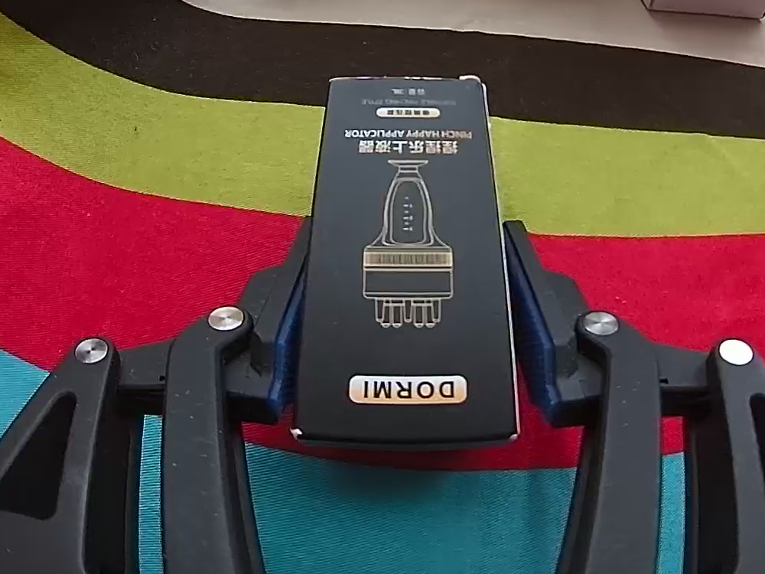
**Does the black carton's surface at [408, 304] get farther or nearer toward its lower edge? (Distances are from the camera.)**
nearer

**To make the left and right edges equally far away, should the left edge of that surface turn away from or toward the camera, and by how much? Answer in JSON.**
{"turn": "none", "degrees": 0}

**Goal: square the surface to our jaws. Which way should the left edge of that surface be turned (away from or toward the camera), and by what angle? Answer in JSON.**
{"turn": "toward", "degrees": 1}

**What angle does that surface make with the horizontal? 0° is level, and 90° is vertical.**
3°

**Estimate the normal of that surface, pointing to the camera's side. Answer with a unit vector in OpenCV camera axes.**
x=-0.05, y=-0.27, z=-0.96

